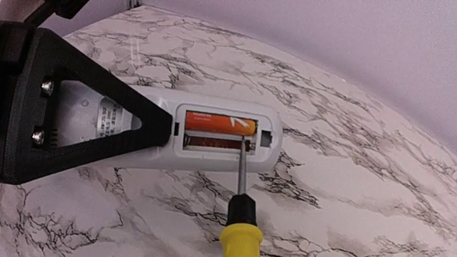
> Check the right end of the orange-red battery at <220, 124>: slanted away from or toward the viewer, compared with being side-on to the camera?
Away.
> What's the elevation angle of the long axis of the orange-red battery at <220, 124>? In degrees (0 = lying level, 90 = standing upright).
11°.
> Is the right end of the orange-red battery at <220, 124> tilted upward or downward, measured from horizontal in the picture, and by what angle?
Down by 7°.
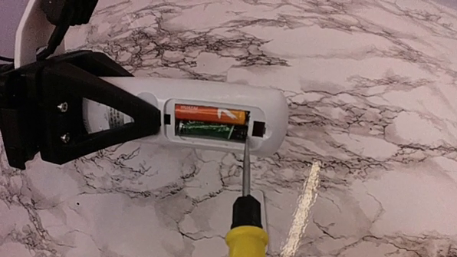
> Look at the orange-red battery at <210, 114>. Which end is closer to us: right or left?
Right.
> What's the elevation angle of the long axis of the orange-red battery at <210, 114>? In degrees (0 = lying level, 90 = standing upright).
9°.
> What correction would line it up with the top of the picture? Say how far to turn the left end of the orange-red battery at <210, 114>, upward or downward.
Turn it down by 6°.
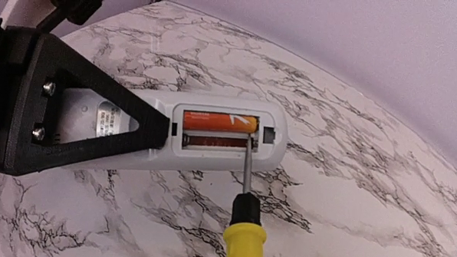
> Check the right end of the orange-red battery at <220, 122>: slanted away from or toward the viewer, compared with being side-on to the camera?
Away.
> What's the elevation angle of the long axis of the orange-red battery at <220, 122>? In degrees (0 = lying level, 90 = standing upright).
6°.
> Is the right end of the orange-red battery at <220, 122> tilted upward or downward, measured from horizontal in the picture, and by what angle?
Down by 5°.
